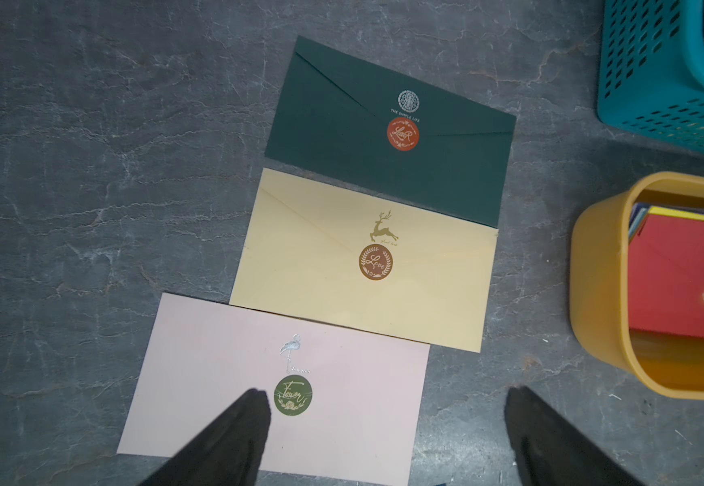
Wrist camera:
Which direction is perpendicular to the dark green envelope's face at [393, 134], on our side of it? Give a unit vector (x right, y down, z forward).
(0.03, -0.09, -1.00)
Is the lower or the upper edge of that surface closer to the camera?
the lower edge
